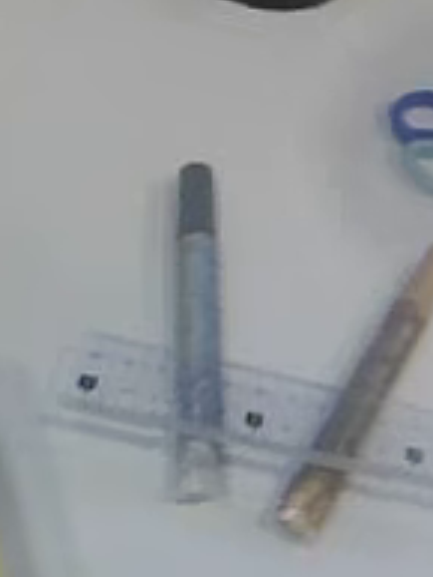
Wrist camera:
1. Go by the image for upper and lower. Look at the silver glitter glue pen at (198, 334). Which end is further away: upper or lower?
upper
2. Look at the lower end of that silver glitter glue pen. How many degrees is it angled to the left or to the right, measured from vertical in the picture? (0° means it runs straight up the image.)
right by 1 deg
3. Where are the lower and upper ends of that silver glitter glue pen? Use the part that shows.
(200, 500) and (196, 165)
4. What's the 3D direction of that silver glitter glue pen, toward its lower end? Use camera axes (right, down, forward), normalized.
x=0.01, y=0.75, z=-0.66
